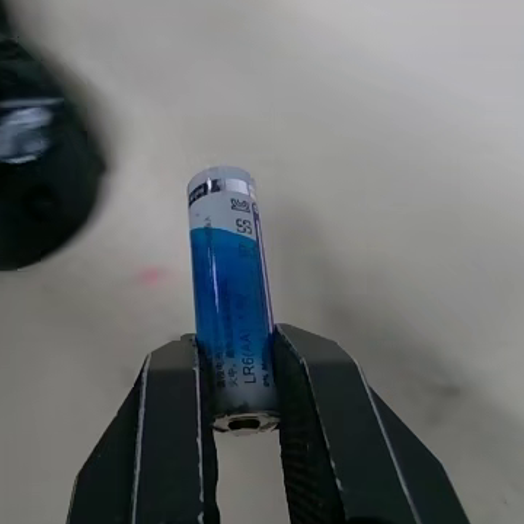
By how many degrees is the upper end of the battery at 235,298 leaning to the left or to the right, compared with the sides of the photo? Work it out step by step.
Ends: upper 219,167; lower 250,429
Result: 7° to the left

